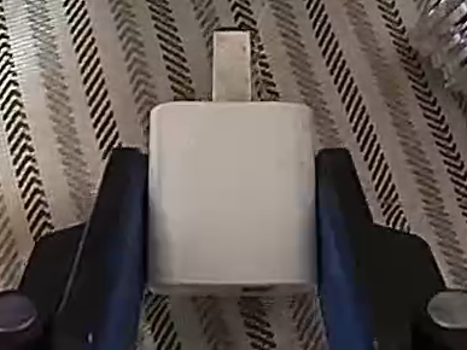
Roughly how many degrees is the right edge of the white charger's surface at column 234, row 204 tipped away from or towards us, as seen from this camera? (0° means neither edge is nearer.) 2 degrees away
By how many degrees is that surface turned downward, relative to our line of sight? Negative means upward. -6
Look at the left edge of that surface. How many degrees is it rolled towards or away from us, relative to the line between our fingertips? 1 degree towards
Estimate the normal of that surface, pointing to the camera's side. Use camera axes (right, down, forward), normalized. (0.04, -0.14, -0.99)
